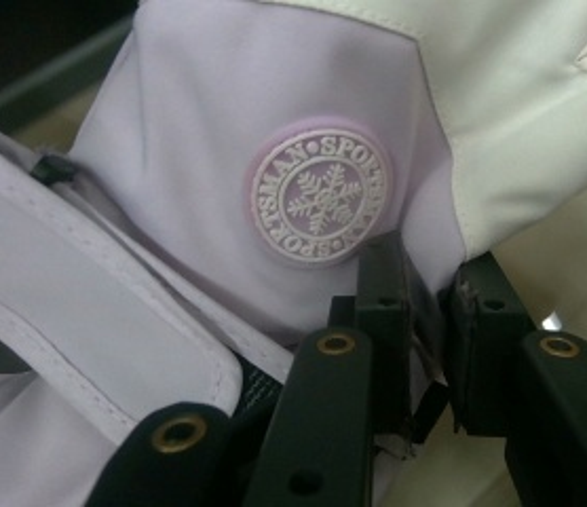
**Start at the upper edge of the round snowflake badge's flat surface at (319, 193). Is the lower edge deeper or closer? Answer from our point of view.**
deeper

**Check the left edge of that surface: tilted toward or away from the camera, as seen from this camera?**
toward

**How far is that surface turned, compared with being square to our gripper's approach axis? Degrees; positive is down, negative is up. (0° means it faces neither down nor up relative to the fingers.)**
-2

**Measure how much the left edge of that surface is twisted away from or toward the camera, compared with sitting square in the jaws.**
17 degrees toward

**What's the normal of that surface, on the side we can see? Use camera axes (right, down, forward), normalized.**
x=0.13, y=0.27, z=-0.95

